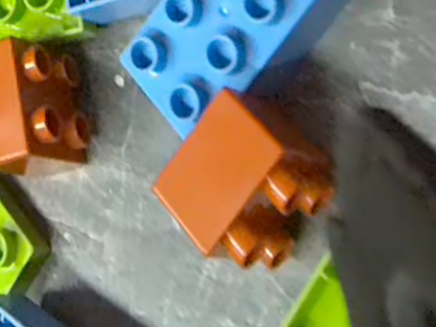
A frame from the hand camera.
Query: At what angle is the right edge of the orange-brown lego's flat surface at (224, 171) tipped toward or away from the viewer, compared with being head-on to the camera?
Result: Toward by 24°
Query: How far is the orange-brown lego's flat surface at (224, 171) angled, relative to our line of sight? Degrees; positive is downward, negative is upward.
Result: -3
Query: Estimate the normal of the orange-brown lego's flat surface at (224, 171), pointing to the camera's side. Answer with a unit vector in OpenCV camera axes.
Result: x=-0.40, y=-0.06, z=-0.91
